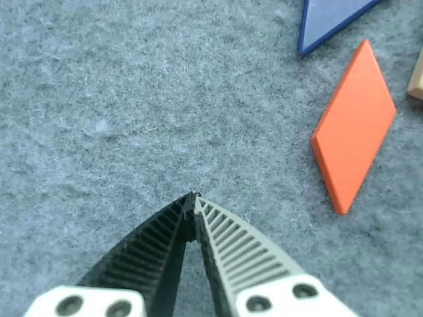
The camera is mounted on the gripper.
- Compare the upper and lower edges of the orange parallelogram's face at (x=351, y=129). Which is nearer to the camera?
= The lower edge
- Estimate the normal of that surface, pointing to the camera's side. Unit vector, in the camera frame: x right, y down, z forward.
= [-0.05, -0.08, -1.00]
